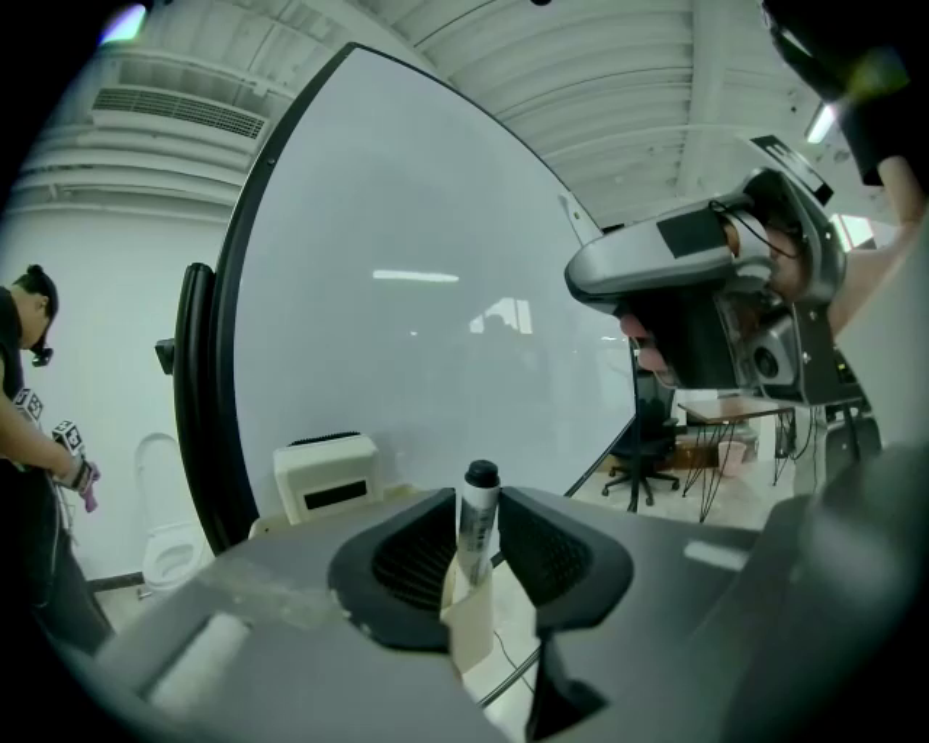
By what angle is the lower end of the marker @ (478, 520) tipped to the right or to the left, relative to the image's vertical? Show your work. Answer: Ends: lower (472, 585); upper (483, 459)
Result: 5 deg left
